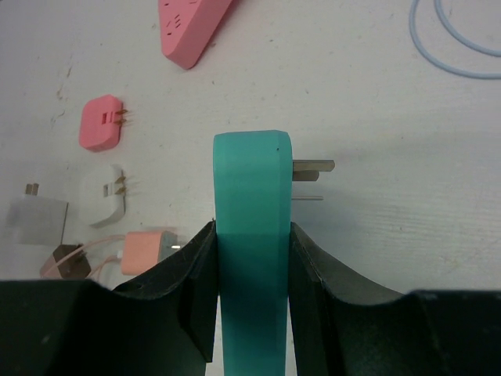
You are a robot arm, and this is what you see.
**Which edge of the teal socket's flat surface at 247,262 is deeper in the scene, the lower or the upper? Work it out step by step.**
Normal (right, down, forward): x=-0.06, y=0.32, z=-0.95
Result: the lower edge

